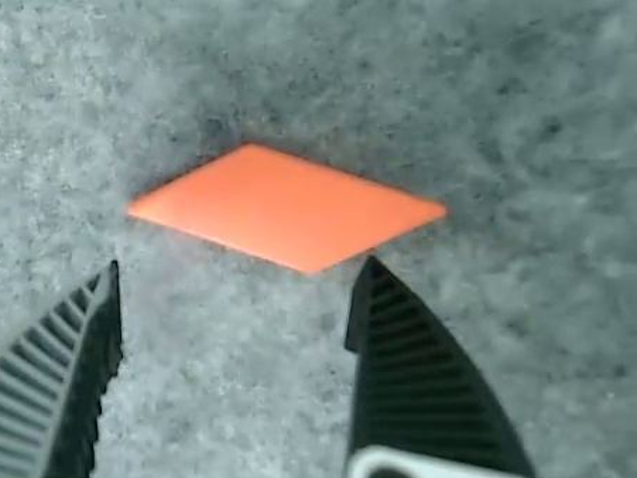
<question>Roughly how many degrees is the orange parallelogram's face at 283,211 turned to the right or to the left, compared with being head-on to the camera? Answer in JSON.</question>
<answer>{"direction": "right", "degrees": 4}</answer>
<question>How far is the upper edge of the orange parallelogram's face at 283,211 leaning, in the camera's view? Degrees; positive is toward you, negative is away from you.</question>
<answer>13</answer>
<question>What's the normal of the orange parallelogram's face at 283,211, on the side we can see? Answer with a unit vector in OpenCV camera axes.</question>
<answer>(0.11, 0.27, -0.96)</answer>
